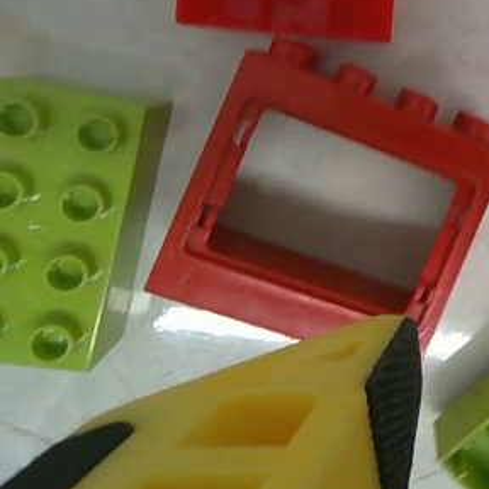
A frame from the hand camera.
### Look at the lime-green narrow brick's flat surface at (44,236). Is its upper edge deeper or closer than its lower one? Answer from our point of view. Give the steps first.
Normal (right, down, forward): x=-0.16, y=0.24, z=-0.96
Result: closer

